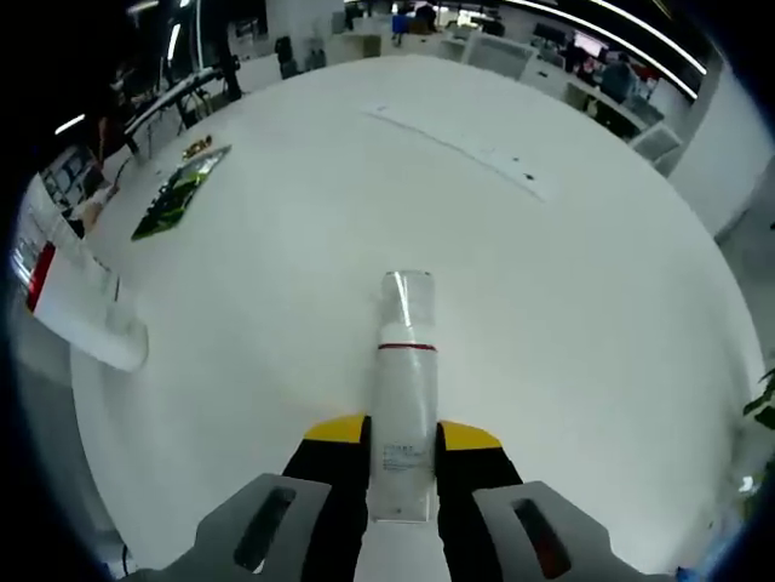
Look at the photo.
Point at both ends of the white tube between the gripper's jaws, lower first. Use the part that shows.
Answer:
(401, 520) and (407, 271)
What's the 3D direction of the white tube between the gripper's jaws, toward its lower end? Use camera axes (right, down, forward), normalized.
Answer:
(-0.06, 0.86, -0.51)
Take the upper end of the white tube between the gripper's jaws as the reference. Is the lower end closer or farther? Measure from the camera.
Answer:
closer
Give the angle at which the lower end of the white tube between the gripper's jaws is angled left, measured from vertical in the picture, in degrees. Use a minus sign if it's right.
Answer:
1
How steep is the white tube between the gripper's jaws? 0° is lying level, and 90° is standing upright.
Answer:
2°
